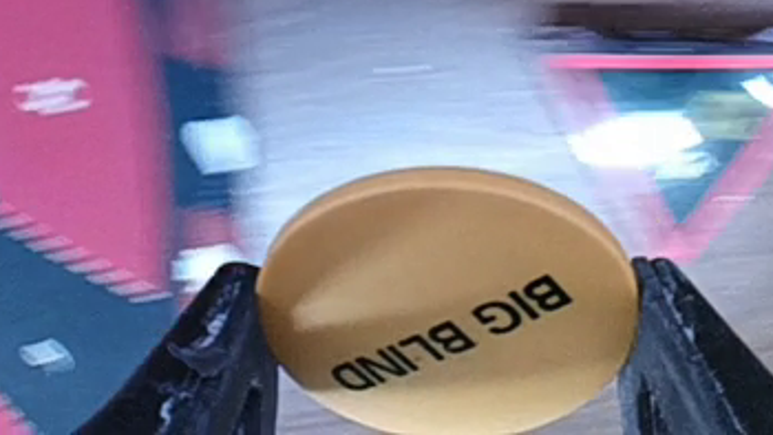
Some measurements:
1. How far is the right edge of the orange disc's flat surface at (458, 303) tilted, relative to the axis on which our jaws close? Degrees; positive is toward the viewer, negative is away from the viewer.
3
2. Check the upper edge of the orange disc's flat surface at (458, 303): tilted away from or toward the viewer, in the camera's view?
Toward.
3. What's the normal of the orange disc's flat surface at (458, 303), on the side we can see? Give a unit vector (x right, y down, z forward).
[-0.12, 0.53, -0.84]
